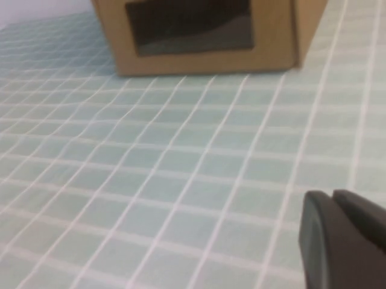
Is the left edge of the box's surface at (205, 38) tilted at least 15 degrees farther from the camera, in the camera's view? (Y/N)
Y
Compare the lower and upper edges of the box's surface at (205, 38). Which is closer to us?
upper
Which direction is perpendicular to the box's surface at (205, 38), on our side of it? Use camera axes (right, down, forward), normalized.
x=-0.41, y=0.64, z=-0.65
